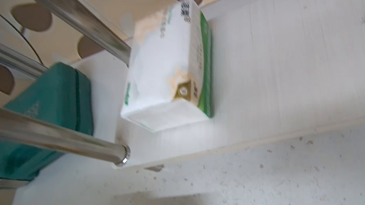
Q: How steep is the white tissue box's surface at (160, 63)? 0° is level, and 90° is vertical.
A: 2°
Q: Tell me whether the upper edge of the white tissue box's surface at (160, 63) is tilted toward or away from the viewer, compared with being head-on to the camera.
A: away
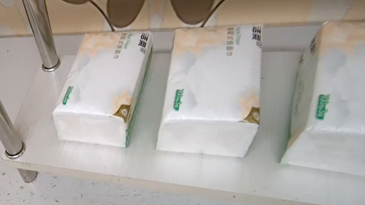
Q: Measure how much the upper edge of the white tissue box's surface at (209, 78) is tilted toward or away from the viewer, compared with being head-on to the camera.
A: away by 48°
